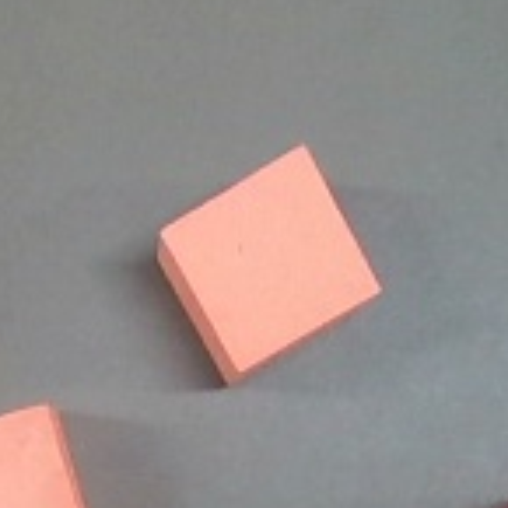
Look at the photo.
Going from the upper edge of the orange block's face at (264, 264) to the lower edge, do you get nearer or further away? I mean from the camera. nearer
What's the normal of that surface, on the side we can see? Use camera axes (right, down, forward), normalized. (0.04, -0.15, -0.99)
